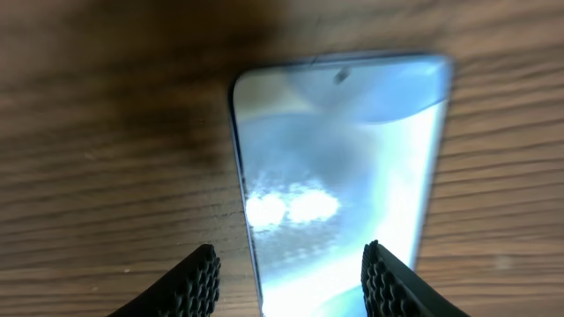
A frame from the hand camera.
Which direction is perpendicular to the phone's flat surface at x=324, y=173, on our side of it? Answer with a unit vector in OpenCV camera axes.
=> [0.07, 0.43, -0.90]
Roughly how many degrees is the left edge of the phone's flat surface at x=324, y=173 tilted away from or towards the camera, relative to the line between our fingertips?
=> 4° towards the camera
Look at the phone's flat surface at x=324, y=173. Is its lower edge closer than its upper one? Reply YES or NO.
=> NO
